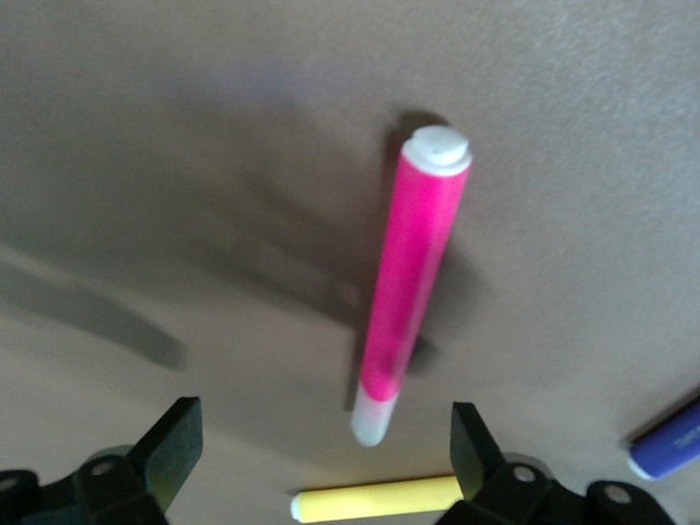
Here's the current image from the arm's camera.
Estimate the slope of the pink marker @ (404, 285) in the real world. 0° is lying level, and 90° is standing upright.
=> 1 degree
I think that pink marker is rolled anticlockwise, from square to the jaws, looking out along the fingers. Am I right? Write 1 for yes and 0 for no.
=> 0
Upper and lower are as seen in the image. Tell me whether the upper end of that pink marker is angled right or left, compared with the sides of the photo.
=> right
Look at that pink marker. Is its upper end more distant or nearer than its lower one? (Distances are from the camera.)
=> nearer
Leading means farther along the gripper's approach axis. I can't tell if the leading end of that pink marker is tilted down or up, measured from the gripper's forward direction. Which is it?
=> down
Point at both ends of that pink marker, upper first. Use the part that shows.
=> (444, 126) and (363, 444)
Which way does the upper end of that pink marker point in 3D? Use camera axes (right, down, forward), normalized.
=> [0.09, -0.73, -0.67]
